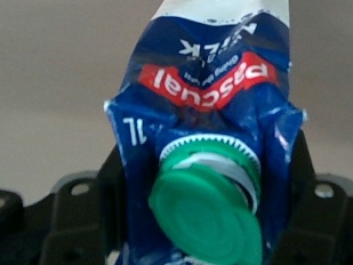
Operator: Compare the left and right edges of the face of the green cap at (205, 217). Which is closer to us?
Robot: Right.
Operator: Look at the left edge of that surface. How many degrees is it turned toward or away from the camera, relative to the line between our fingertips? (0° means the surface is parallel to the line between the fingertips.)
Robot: Away by 18°.
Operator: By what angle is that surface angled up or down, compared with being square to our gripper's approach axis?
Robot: Down by 12°.
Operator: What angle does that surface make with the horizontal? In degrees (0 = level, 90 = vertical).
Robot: 15°.
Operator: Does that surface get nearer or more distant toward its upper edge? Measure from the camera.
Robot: Nearer.
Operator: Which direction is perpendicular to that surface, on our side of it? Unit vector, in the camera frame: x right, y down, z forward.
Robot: x=-0.42, y=0.55, z=-0.72
